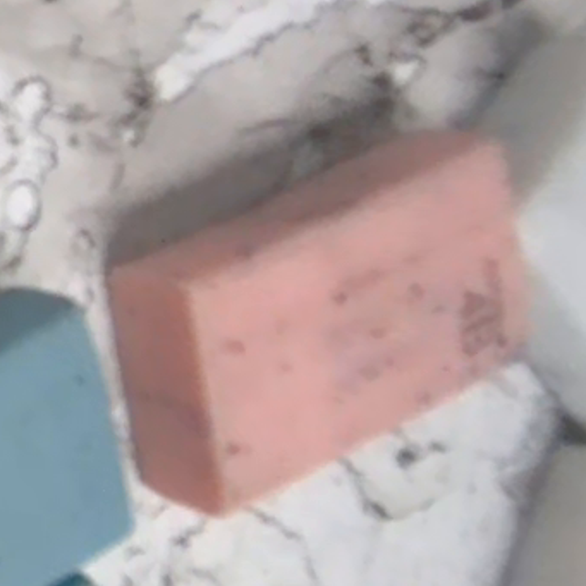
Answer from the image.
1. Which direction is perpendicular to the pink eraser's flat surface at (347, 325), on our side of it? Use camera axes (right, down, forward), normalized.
[0.79, 0.16, -0.59]
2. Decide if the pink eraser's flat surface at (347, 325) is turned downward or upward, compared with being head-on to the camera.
downward
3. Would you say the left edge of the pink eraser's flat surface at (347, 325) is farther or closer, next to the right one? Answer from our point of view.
closer
